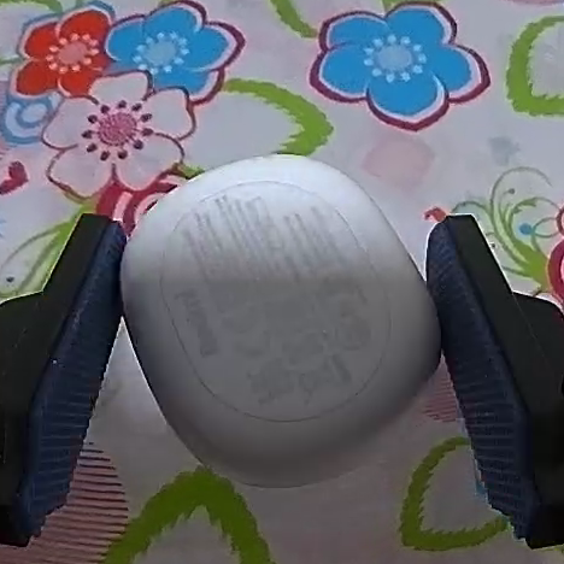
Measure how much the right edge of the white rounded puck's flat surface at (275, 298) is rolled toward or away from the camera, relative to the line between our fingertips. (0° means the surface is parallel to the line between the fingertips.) 5° toward.
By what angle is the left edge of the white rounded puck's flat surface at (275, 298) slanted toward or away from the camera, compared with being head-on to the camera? 5° away.
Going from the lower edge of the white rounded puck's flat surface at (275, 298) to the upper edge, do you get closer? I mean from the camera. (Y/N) N
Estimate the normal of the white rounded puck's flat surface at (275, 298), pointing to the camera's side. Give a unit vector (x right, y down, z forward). x=-0.07, y=-0.33, z=-0.94
